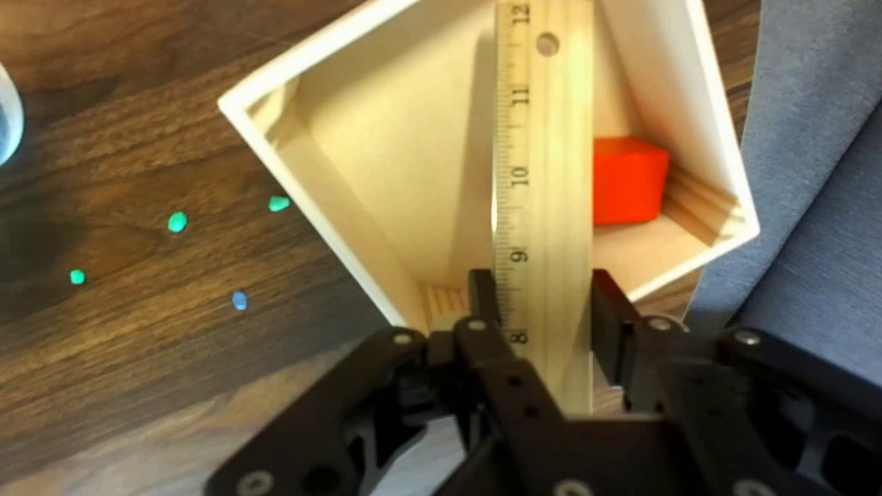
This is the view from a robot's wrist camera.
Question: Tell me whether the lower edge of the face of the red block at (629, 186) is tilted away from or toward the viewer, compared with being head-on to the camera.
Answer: away

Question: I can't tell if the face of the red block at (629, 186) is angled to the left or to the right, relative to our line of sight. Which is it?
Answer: right

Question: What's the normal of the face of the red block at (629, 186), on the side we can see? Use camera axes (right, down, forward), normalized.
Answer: [0.10, 0.41, -0.91]

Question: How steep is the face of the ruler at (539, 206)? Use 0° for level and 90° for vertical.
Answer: 25 deg

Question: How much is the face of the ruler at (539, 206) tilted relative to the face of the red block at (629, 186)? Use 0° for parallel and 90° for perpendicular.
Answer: 22 deg

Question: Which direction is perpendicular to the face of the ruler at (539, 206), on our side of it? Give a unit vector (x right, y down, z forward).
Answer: [0.02, 0.04, -1.00]

